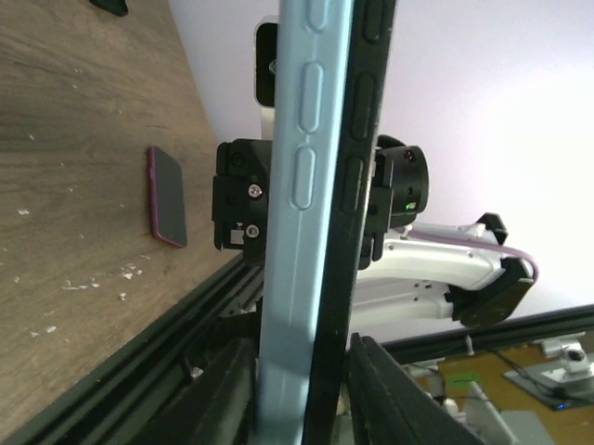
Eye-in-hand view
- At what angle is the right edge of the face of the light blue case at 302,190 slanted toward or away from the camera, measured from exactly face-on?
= 1 degree away
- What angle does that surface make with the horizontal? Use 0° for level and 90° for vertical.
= 80 degrees
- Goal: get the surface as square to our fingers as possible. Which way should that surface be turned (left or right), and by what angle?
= turn it 1 degree left
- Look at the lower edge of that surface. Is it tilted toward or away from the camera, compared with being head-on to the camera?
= away
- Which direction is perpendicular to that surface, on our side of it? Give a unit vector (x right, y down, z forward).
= x=0.01, y=0.24, z=-0.97
